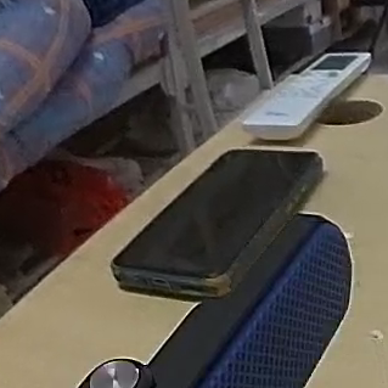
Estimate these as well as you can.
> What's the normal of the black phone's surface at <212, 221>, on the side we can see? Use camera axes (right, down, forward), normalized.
(-0.21, -0.89, -0.40)
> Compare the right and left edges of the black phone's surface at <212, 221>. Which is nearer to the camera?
Right.
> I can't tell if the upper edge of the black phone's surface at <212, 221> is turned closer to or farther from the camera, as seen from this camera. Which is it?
Farther.
